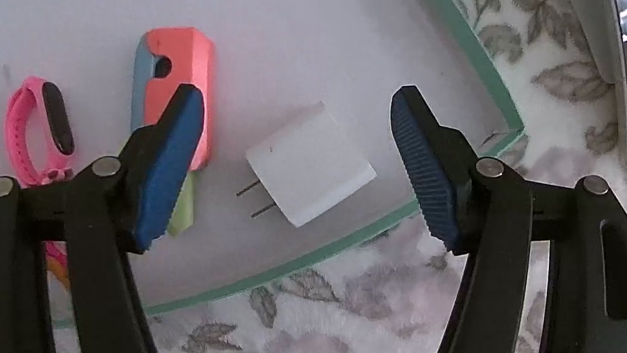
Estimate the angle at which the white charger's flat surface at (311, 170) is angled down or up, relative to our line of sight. down by 6 degrees
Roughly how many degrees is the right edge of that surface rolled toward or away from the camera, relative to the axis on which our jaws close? toward by 4 degrees
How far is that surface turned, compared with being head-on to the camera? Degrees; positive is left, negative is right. 2
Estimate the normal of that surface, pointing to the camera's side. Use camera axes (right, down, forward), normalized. (-0.02, 0.12, -0.99)
